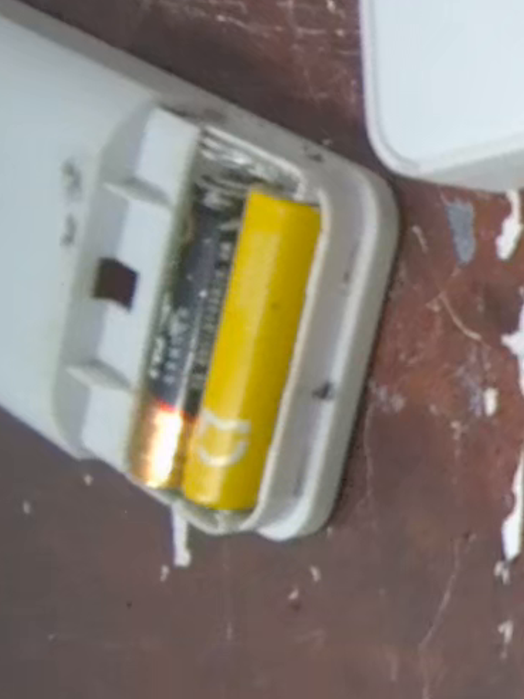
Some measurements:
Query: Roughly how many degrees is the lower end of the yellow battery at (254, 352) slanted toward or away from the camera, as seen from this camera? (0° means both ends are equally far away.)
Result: 16° away from the camera
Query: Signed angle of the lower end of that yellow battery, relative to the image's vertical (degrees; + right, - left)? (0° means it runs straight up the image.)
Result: -12
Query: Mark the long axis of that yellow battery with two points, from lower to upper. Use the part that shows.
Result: (220, 510) and (287, 198)
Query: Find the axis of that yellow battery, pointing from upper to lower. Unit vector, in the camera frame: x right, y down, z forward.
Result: (-0.17, 0.95, 0.26)
